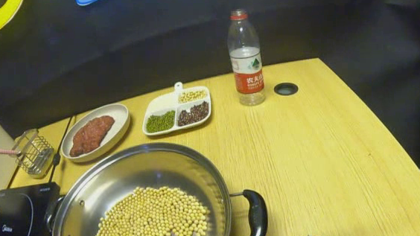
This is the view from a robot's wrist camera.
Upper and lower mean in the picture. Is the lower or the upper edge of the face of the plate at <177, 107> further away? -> Upper
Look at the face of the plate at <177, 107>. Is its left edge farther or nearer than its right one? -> Farther
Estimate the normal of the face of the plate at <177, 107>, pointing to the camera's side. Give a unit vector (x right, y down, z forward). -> [-0.27, -0.75, -0.61]
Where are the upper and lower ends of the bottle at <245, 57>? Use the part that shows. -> <237, 9> and <252, 105>
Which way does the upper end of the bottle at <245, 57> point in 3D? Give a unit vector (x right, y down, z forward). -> [-0.20, -0.89, -0.42]
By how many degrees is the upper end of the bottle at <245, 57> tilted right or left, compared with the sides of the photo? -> 9 degrees left
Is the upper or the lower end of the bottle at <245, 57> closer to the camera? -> Upper
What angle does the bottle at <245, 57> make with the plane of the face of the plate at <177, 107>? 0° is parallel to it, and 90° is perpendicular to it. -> 76 degrees
